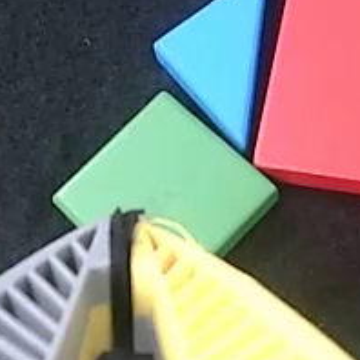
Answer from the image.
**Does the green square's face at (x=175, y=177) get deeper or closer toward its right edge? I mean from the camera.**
closer

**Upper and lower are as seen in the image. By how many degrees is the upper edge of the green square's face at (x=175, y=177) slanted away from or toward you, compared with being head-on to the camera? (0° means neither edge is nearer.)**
18° away

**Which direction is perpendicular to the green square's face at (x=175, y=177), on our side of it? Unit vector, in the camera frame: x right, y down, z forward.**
x=-0.18, y=-0.30, z=-0.94

